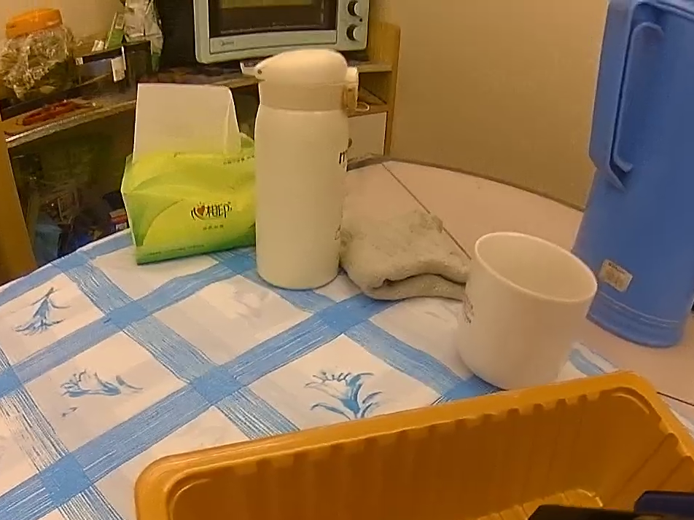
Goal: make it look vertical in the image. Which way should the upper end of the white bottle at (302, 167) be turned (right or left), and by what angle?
turn it left by 3 deg
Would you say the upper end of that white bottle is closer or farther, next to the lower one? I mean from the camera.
closer
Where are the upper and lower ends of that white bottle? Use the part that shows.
(309, 48) and (295, 288)
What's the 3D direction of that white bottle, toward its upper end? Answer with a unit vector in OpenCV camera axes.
(0.10, -0.88, -0.46)
